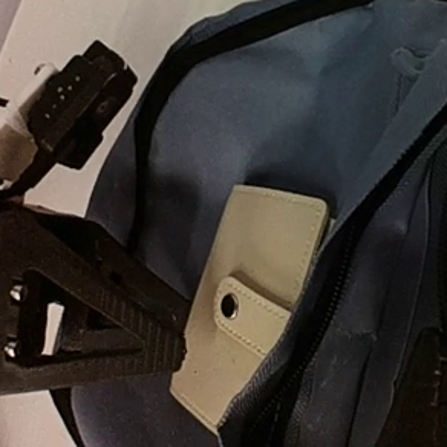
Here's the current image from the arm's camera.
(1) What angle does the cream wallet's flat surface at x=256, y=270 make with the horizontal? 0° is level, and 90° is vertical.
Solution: 16 degrees.
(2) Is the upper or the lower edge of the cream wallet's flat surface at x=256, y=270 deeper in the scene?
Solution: Upper.
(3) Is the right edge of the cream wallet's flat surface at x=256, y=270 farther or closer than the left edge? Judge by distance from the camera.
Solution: Closer.
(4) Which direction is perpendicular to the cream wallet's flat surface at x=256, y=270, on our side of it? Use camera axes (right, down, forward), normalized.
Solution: x=-0.73, y=-0.28, z=-0.63
